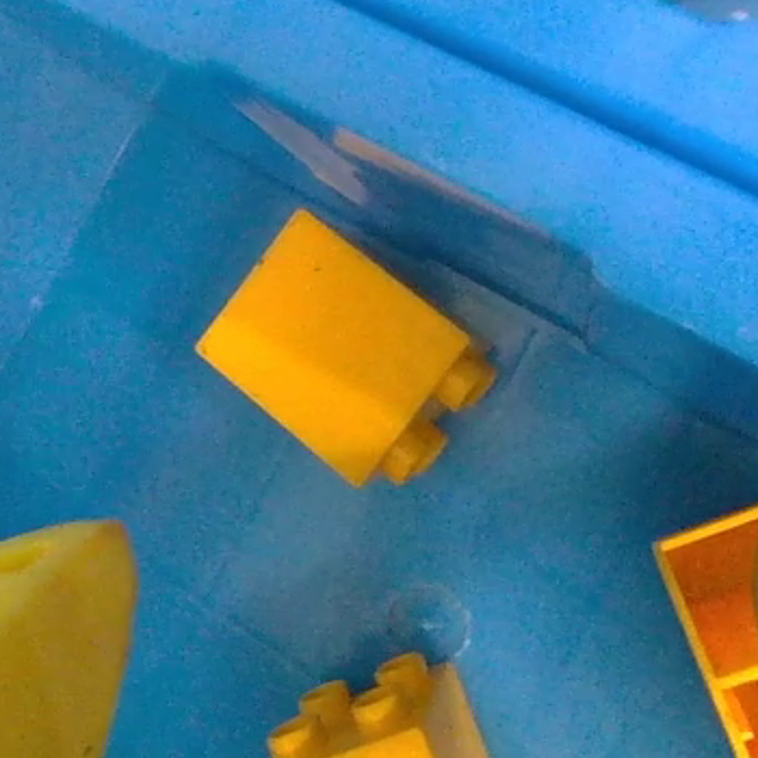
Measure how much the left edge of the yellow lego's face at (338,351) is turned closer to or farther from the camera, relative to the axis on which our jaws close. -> farther by 7 deg
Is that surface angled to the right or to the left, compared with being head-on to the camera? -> left
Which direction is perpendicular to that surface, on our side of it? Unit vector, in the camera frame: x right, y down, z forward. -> (-0.19, -0.03, -0.98)
